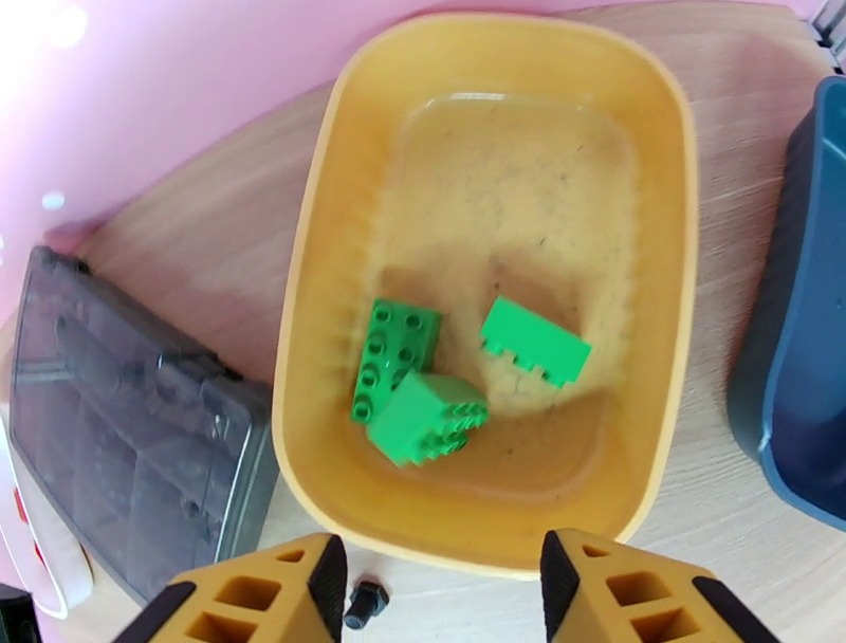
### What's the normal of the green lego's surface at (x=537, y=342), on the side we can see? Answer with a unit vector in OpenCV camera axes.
(-0.21, 0.00, -0.98)

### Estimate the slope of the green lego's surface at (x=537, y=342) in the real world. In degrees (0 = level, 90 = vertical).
3 degrees

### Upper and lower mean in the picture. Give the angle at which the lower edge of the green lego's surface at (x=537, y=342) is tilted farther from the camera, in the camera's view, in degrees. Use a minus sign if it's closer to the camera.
3

